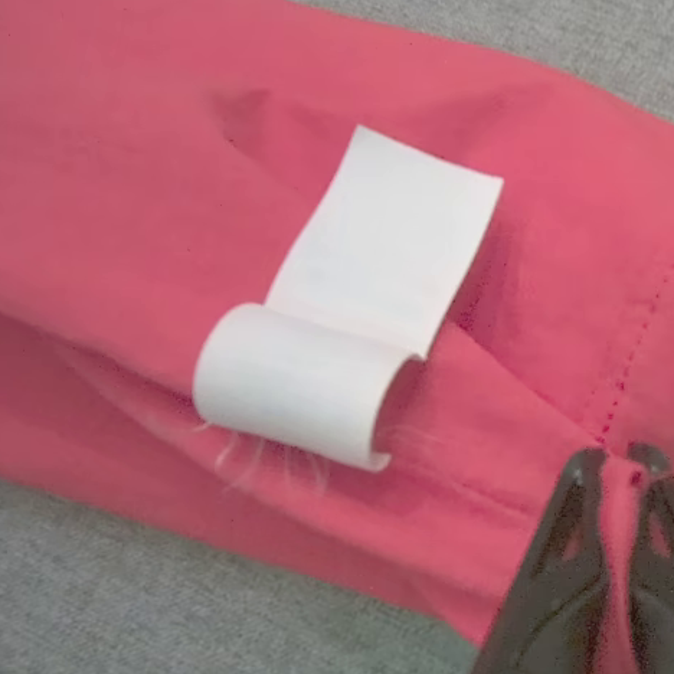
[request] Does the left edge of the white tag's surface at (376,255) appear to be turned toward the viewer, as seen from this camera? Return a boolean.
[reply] False
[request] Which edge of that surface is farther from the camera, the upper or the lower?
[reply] Upper.
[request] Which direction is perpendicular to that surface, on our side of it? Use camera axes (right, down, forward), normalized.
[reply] (-0.26, -0.45, -0.86)
